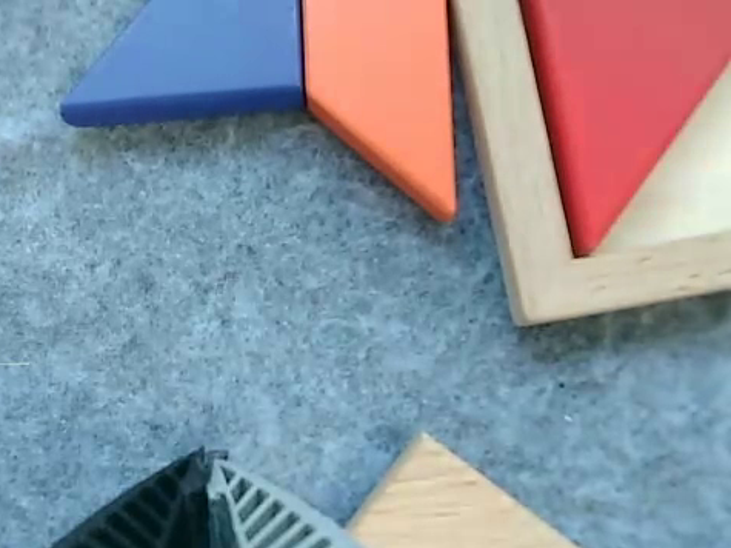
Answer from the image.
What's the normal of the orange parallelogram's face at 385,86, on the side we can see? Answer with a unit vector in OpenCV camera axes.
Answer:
x=0.04, y=-0.18, z=-0.98
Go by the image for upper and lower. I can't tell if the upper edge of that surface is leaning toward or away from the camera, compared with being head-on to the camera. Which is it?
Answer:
away
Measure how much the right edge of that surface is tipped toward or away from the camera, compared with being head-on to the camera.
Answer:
3° away
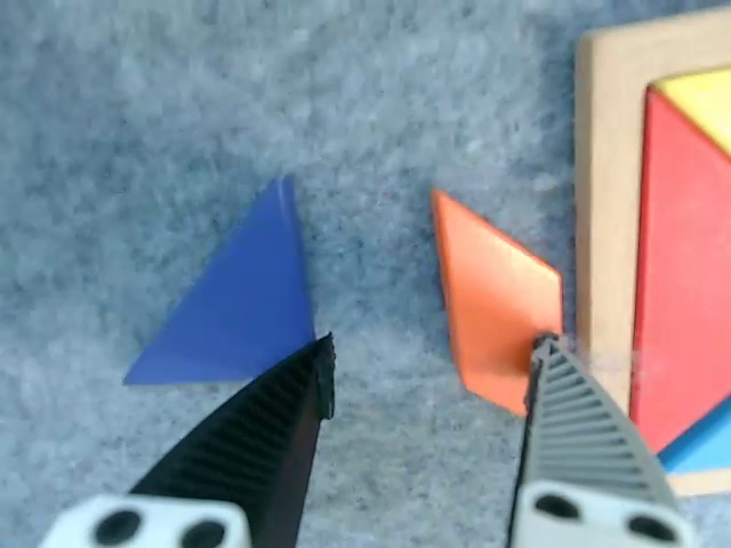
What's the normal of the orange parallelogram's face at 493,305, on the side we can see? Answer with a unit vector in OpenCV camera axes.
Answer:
x=-0.04, y=0.43, z=-0.90
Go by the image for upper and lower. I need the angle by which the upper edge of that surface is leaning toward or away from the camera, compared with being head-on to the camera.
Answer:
30° toward
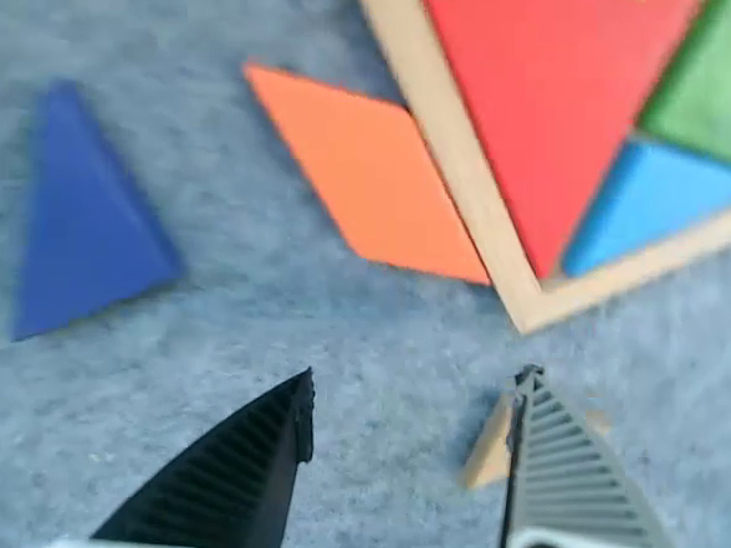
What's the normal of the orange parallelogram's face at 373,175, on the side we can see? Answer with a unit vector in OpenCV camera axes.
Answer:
x=0.07, y=0.45, z=-0.89
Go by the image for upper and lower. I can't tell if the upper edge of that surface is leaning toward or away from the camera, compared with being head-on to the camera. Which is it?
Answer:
toward
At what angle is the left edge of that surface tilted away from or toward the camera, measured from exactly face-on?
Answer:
5° toward
